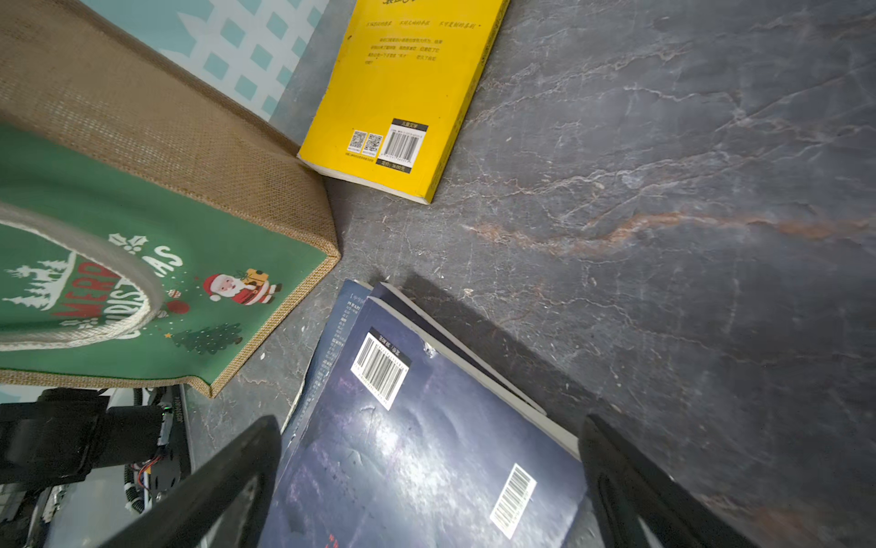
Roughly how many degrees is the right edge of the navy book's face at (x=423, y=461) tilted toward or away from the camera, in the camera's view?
34 degrees toward.
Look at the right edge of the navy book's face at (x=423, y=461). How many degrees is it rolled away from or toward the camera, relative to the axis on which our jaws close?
32 degrees toward.
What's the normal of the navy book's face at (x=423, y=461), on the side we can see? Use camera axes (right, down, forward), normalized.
(-0.52, -0.26, -0.81)
